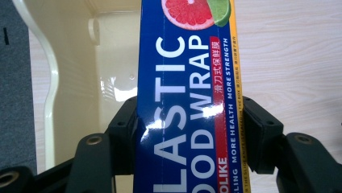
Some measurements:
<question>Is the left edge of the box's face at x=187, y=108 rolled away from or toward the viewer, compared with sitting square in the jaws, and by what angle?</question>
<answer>0 degrees</answer>
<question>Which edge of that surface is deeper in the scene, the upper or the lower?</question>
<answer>the upper edge</answer>
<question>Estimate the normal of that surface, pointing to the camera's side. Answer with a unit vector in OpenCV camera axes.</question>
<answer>x=0.01, y=-0.22, z=-0.98</answer>
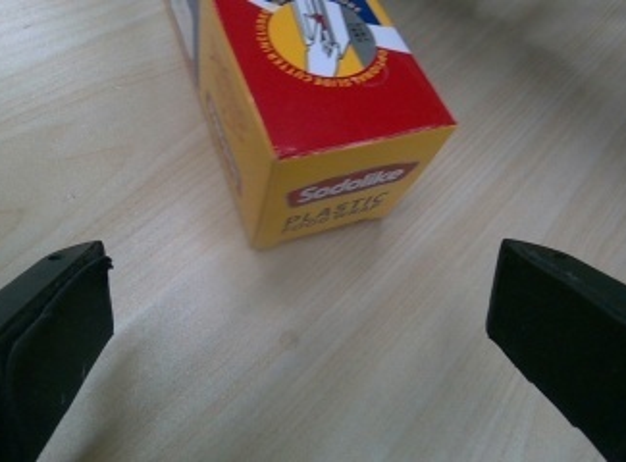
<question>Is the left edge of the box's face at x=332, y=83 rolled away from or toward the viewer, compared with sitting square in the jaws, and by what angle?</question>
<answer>toward the viewer by 8 degrees</answer>
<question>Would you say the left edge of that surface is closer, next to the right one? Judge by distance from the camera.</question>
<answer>yes</answer>
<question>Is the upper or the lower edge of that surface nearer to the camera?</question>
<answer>the lower edge</answer>
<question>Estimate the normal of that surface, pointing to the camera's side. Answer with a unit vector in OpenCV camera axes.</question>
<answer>x=0.26, y=-0.43, z=-0.87</answer>
